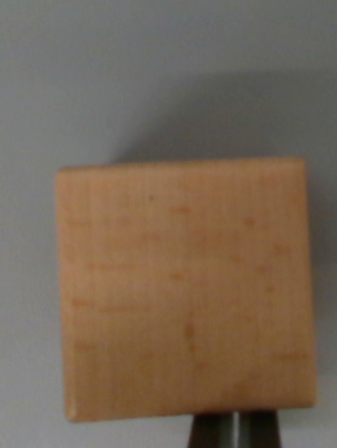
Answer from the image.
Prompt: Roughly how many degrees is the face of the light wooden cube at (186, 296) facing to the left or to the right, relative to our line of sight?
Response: left by 2 deg

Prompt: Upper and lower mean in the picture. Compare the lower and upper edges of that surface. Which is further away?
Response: lower

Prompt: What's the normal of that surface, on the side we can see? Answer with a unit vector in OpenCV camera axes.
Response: x=-0.06, y=0.08, z=-0.99

